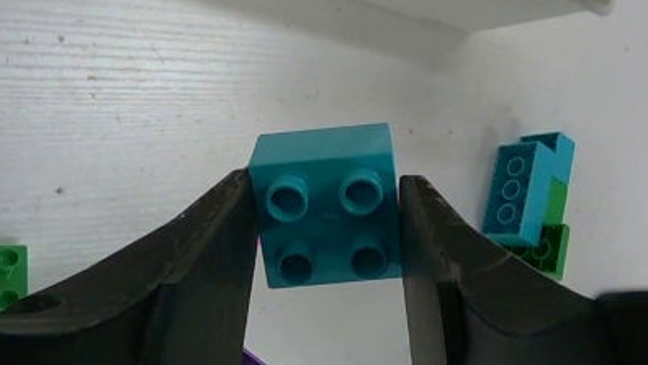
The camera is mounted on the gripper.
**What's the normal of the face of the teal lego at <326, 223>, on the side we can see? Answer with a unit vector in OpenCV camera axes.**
[-0.04, 0.38, -0.92]

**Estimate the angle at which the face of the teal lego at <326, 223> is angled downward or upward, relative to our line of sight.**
downward by 26 degrees

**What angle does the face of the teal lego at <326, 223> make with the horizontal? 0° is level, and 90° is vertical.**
44 degrees

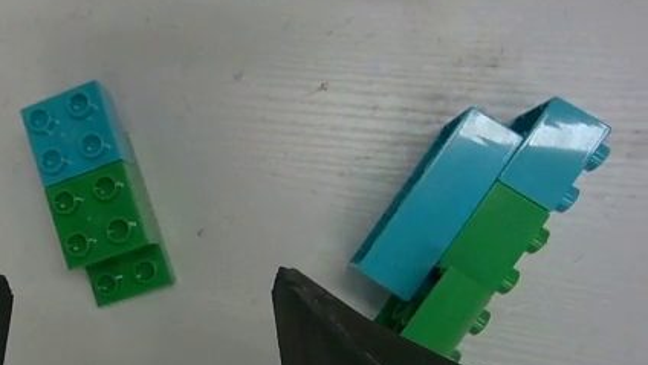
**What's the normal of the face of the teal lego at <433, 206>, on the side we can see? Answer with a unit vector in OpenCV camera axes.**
[0.06, -0.10, -0.99]

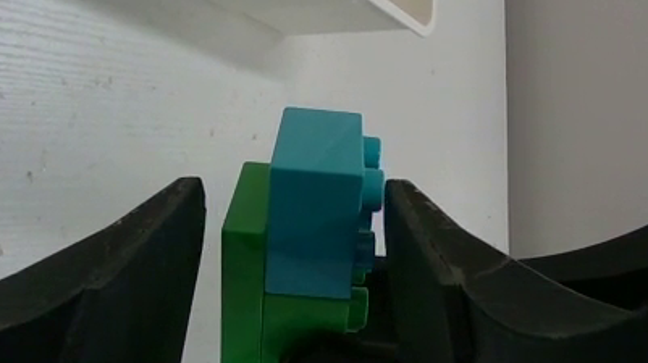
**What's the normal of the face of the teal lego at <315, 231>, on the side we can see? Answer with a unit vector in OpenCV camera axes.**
[-0.05, 0.45, -0.89]

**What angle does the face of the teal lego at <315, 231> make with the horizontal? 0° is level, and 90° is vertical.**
60 degrees

